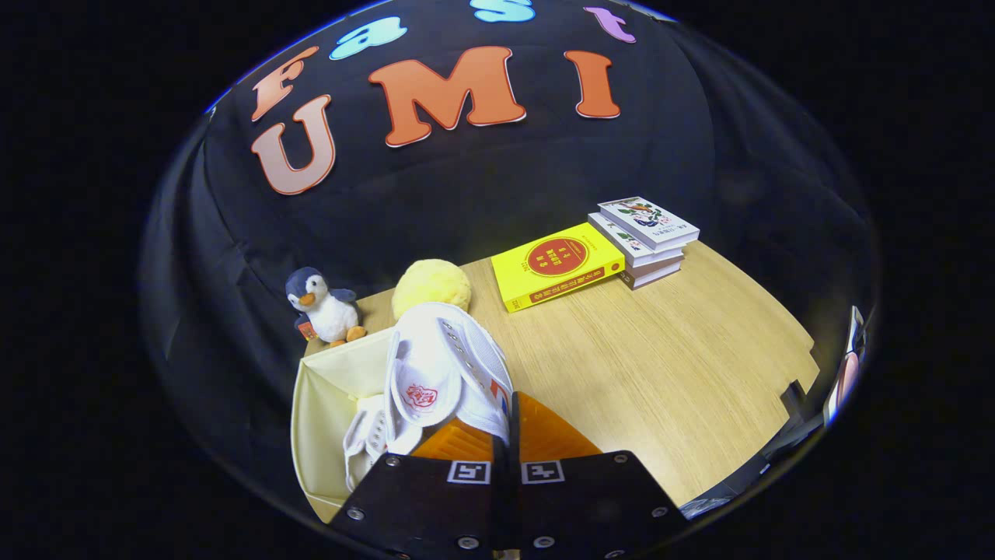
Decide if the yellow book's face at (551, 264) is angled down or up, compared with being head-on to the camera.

up

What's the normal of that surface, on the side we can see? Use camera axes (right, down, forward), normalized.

(-0.33, -0.69, -0.65)

